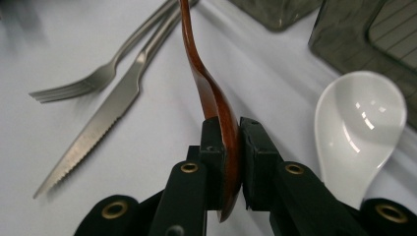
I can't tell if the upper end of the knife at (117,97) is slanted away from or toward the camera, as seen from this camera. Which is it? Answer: away
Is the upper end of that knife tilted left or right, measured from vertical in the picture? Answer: right
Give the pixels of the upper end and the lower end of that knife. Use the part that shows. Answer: (181,8) and (43,201)
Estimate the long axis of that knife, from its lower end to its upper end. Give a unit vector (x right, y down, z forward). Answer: (0.41, -0.83, 0.37)
